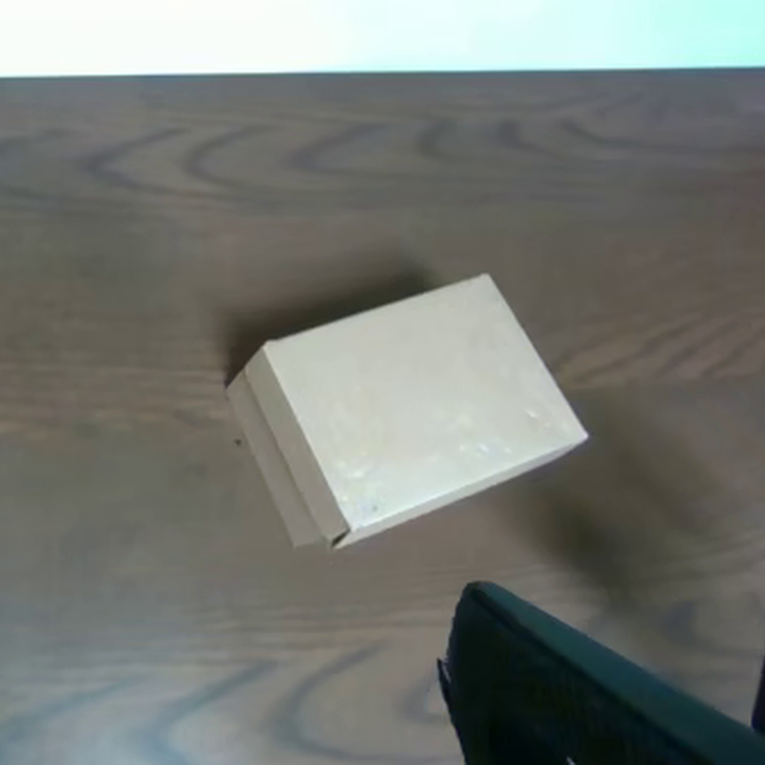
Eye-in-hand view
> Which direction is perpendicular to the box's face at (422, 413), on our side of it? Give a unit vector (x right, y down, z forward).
(0.43, -0.36, -0.83)
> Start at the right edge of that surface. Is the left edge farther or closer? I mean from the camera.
Closer
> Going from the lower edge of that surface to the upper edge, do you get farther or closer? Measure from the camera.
Farther
